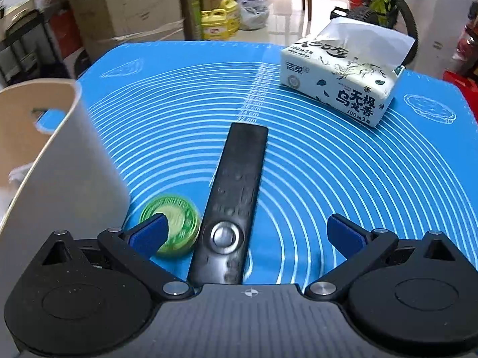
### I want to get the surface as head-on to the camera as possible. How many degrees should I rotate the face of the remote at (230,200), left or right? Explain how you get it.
Normal (right, down, forward): [-0.05, -0.55, -0.83]
Result: turn it 5 degrees right

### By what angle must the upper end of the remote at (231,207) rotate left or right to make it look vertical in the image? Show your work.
Ends: upper (249,123); lower (213,291)
Result: turn it 12 degrees left

